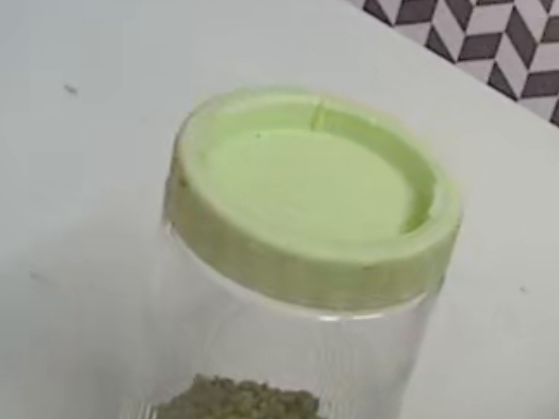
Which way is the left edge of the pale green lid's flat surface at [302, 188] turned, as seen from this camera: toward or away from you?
Toward.
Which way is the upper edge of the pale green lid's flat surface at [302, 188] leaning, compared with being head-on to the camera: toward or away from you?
Away.
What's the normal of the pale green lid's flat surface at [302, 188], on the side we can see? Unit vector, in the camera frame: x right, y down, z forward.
(0.23, -0.74, -0.63)
